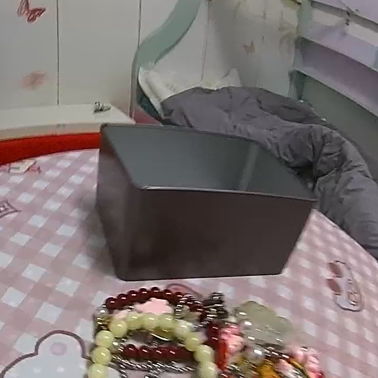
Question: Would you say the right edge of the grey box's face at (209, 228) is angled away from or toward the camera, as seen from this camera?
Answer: Away.

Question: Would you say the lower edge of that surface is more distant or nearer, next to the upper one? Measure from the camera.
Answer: More distant.

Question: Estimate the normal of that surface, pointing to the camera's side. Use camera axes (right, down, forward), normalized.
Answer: (0.38, 0.51, -0.77)

